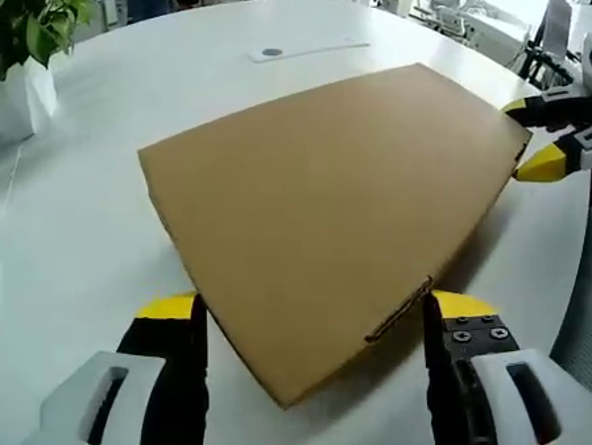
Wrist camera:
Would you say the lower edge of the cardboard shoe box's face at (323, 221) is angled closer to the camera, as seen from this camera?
Yes.
